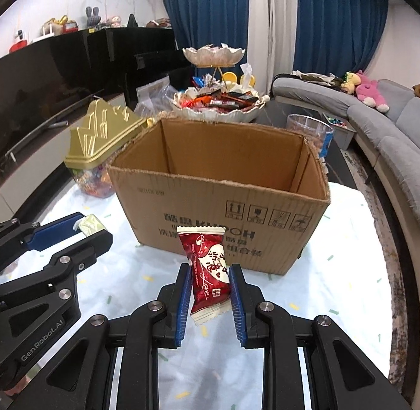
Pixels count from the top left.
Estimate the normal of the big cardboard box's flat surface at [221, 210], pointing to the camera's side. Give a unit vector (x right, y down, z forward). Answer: x=-0.26, y=0.69, z=-0.67
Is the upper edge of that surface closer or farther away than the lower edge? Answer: Closer
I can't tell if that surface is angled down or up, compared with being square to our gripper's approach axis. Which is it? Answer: Down
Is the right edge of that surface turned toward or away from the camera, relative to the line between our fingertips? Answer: Toward
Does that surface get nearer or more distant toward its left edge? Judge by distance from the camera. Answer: More distant
